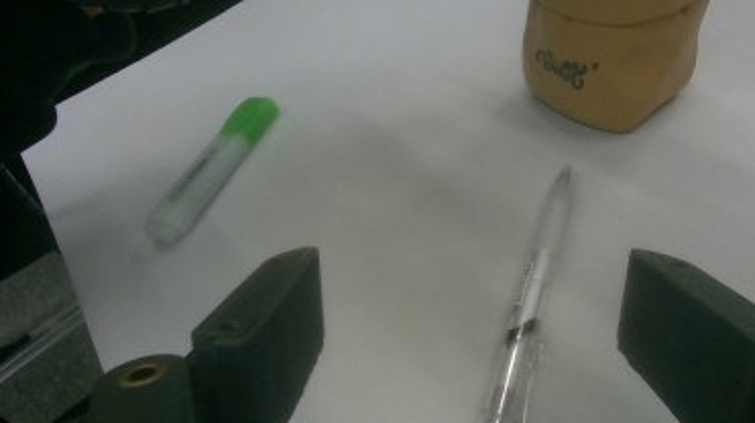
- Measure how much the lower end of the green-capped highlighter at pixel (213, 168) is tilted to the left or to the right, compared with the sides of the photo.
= left by 38°
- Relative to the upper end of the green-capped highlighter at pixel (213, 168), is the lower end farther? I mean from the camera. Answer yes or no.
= no
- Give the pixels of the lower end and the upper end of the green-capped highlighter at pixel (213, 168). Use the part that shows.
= (155, 242) and (269, 97)
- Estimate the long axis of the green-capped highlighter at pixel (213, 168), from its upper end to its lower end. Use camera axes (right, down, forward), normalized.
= (-0.37, 0.76, -0.54)
